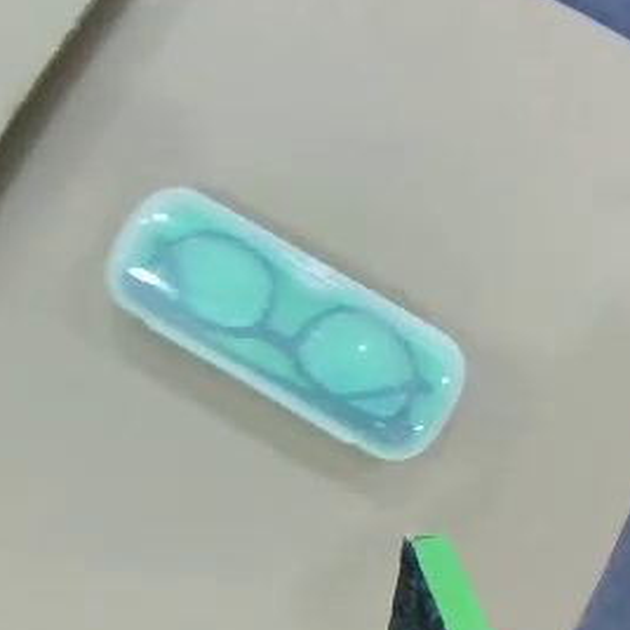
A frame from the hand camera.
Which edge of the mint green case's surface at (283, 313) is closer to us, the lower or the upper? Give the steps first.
Normal (right, down, forward): x=0.06, y=-0.26, z=-0.96
Result: The lower edge.
